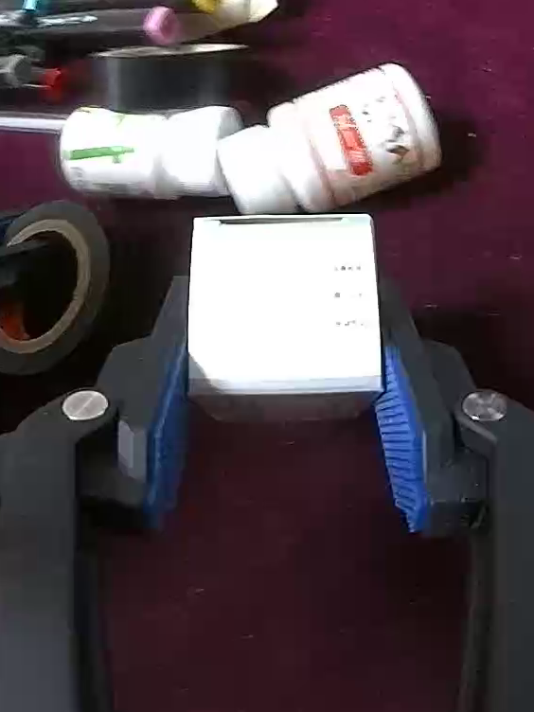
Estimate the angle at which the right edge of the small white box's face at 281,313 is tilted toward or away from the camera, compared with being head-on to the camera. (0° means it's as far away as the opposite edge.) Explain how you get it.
Normal (right, down, forward): (-0.03, -0.19, -0.98)
Result: 0 degrees
